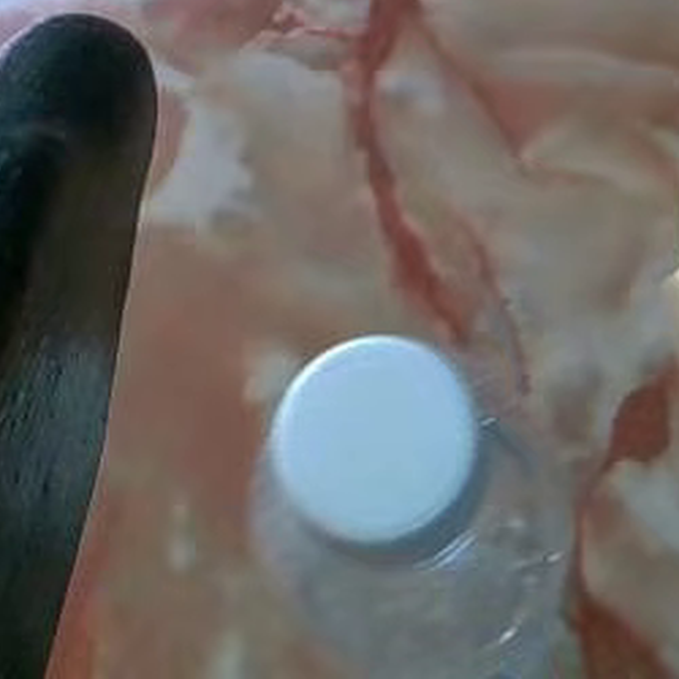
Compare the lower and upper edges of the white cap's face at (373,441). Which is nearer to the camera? lower
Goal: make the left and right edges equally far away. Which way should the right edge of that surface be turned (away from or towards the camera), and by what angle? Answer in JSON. {"turn": "away", "degrees": 7}
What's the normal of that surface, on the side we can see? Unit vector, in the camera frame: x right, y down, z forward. (-0.14, -0.27, -0.95)
